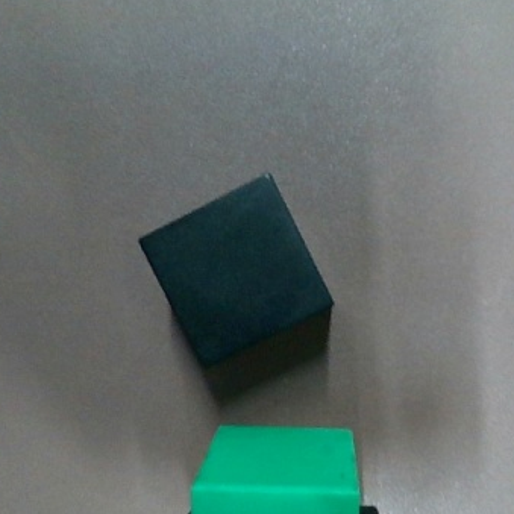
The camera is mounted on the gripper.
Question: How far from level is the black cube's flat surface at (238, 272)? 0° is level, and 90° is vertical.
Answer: 4°

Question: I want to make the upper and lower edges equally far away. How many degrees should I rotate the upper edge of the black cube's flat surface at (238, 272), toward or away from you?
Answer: Turn it 4° toward me

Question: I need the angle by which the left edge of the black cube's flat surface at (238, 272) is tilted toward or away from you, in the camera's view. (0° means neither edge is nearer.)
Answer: 5° away

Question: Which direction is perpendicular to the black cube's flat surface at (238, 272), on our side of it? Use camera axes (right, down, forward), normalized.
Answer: [-0.06, -0.10, -0.99]

